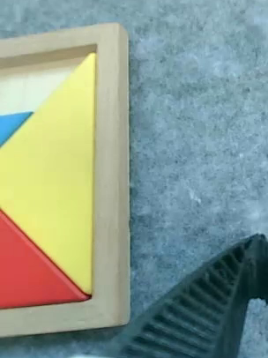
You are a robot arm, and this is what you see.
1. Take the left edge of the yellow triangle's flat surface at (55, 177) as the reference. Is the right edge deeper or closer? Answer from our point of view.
Closer.
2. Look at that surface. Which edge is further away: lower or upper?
Upper.
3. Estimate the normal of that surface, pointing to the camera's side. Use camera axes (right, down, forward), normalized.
[-0.42, -0.22, -0.88]
